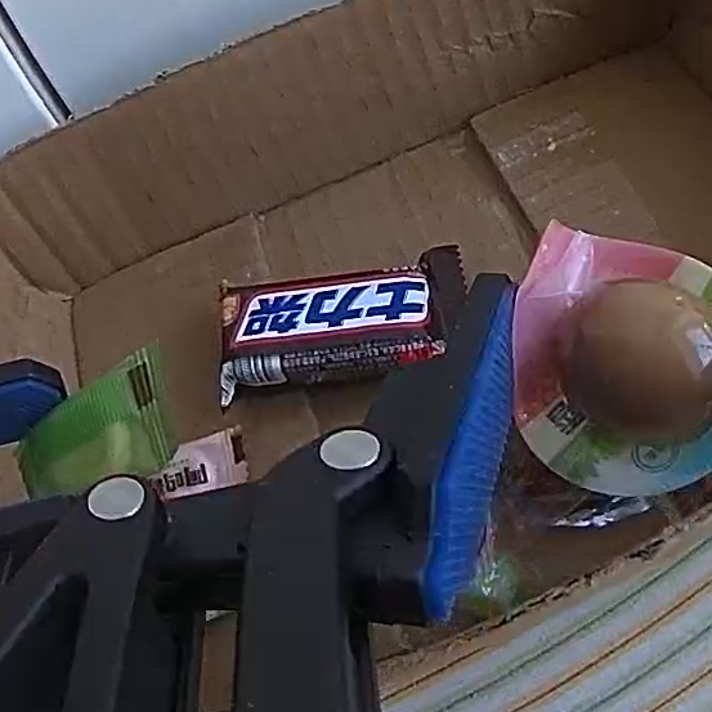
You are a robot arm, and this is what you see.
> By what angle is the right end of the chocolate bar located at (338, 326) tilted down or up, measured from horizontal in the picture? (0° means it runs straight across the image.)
10 deg up.
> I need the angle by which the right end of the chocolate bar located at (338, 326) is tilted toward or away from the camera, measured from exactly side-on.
4 deg toward the camera.
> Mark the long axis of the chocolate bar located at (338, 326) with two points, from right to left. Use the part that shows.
(472, 301) and (205, 347)
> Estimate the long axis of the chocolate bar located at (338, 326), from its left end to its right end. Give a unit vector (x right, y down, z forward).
[0.98, -0.20, -0.06]
